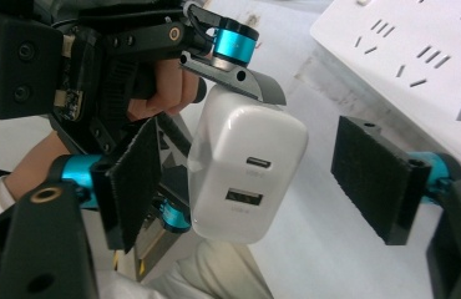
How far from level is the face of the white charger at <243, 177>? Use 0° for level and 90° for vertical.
68 deg
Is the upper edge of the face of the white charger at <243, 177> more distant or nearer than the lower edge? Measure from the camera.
nearer
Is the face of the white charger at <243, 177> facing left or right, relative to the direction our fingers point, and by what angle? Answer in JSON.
{"direction": "right", "degrees": 3}
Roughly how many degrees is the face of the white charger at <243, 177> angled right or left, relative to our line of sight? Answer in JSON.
{"direction": "right", "degrees": 7}
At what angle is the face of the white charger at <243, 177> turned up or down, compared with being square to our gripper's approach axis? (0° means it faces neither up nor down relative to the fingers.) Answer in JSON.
{"direction": "down", "degrees": 3}
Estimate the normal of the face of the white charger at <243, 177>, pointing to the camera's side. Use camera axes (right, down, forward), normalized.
[0.07, 0.36, -0.93]
